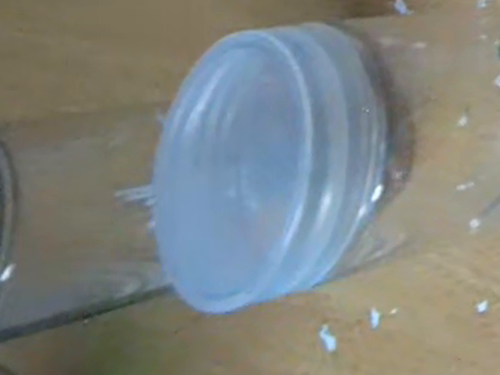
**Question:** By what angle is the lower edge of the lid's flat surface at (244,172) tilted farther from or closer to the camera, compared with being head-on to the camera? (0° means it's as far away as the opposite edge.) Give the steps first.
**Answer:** Normal (right, down, forward): x=-0.83, y=0.04, z=-0.56
Result: 3° farther from the camera.

